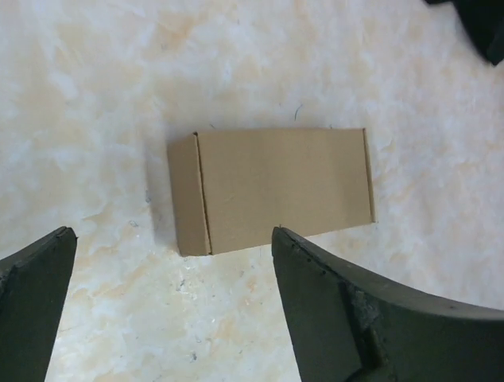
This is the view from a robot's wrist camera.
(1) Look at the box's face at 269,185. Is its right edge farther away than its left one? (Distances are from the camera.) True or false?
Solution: True.
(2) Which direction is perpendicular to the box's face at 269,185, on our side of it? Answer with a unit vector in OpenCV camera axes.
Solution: x=0.57, y=-0.04, z=-0.82
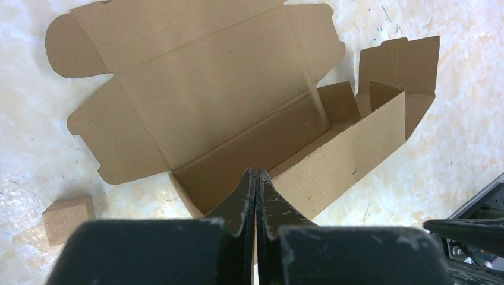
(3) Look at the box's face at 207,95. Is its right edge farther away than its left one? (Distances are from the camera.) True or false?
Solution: True.
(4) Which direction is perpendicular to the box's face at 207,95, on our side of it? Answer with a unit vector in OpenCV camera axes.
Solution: x=0.40, y=0.06, z=-0.91
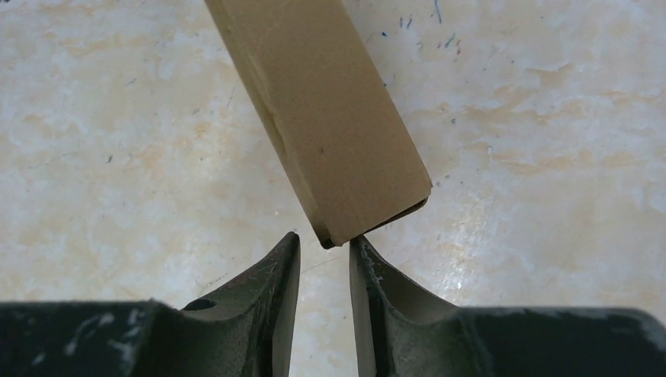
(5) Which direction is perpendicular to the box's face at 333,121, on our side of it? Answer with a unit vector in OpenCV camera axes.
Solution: x=0.08, y=-0.07, z=-0.99
